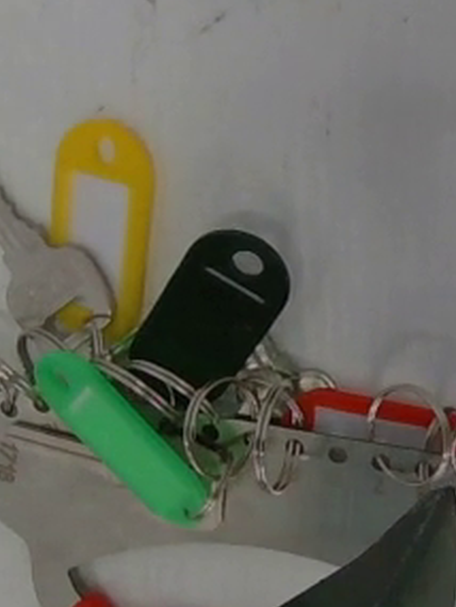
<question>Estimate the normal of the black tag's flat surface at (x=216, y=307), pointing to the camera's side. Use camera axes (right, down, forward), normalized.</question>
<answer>x=-0.28, y=0.29, z=-0.91</answer>
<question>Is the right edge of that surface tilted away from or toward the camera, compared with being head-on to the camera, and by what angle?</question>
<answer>18 degrees toward the camera</answer>
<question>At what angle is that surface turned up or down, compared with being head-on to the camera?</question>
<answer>18 degrees down</answer>
